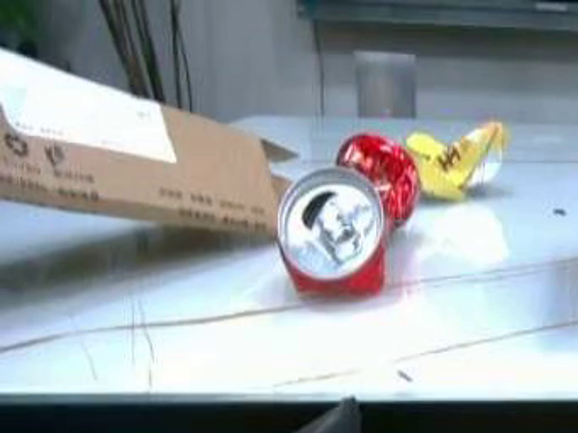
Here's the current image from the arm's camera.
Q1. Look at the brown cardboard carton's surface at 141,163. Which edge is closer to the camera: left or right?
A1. Left.

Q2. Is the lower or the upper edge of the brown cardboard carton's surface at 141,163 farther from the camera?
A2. Upper.

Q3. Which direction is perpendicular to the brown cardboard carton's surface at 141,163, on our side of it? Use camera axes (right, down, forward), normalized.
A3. (0.46, -0.63, -0.62)

